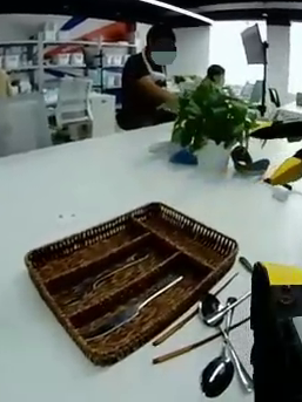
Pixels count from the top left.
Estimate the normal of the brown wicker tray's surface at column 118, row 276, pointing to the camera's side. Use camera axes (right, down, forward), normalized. x=0.07, y=-0.85, z=-0.52
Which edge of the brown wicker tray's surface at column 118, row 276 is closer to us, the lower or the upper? The lower edge.
